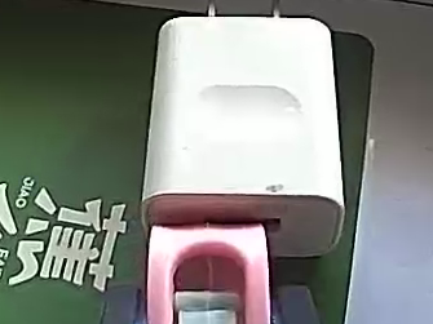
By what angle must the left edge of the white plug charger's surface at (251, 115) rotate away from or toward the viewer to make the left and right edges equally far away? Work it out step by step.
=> Normal (right, down, forward): [0.02, -0.56, -0.83]
Result: turn it away from the viewer by 4 deg
